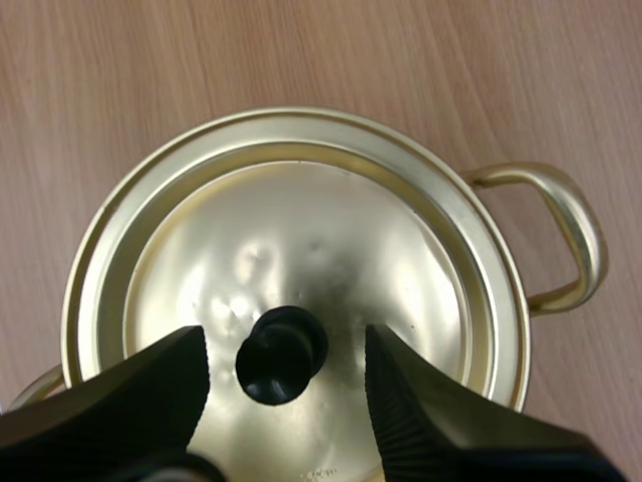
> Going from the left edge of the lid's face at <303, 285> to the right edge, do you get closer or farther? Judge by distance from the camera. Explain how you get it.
Normal (right, down, forward): [-0.13, -0.02, -0.99]
Result: closer
